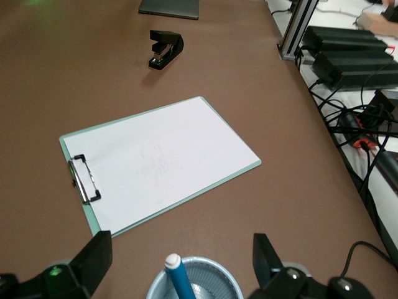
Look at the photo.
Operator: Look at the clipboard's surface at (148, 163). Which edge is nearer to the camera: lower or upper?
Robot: The lower edge.
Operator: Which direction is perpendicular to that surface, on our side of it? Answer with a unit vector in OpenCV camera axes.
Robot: (0.13, -0.65, -0.75)
